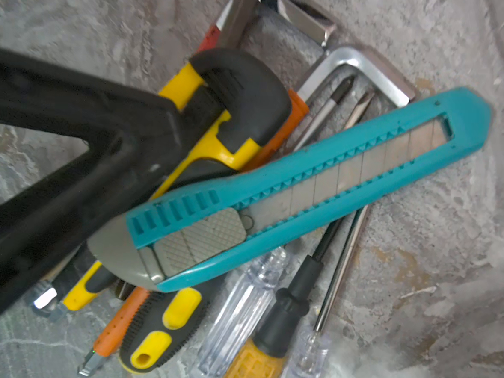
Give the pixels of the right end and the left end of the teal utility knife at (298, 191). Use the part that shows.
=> (490, 106) and (104, 276)
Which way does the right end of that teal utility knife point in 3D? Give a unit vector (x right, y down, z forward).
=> x=0.91, y=-0.40, z=-0.14
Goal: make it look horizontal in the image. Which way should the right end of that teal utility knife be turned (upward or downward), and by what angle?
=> Turn it 24 degrees down
